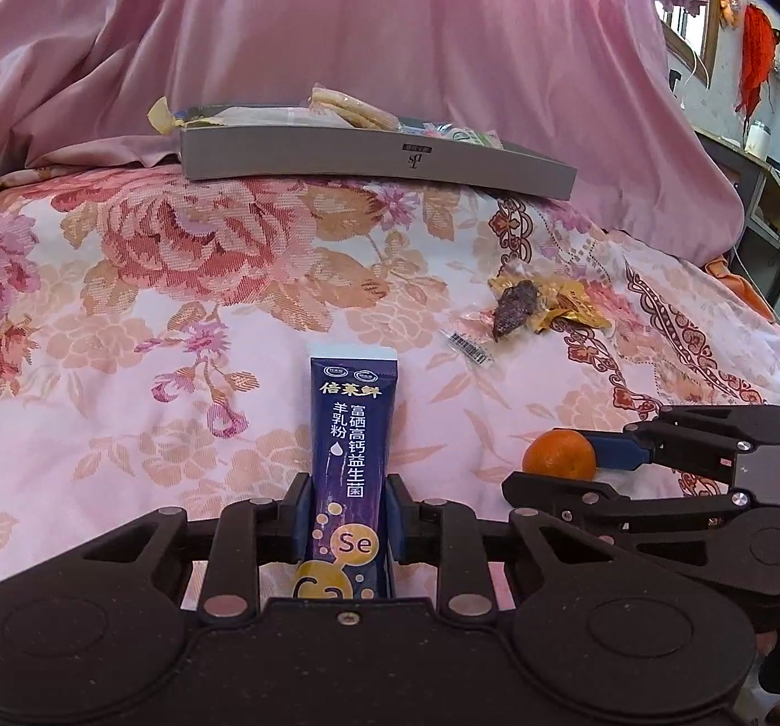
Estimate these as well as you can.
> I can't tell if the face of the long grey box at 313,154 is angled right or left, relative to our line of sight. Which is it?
right
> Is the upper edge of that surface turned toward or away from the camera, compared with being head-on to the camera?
toward
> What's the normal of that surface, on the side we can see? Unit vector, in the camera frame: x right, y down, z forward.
[0.34, 0.69, -0.64]
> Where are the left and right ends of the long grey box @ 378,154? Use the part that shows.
180,158 and 574,185
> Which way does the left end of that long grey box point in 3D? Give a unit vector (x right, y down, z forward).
[-0.92, 0.11, -0.39]
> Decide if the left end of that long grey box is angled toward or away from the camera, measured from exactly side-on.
toward
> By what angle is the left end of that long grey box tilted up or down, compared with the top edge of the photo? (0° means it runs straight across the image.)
up by 4 degrees
